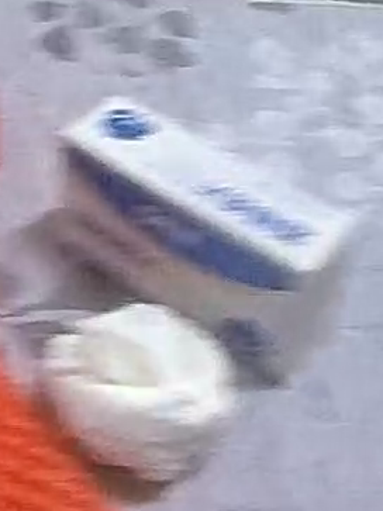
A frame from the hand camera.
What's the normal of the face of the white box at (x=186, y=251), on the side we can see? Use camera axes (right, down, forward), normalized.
x=-0.61, y=0.52, z=-0.60
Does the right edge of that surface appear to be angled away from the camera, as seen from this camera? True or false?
False.
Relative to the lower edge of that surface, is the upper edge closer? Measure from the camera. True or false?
True.
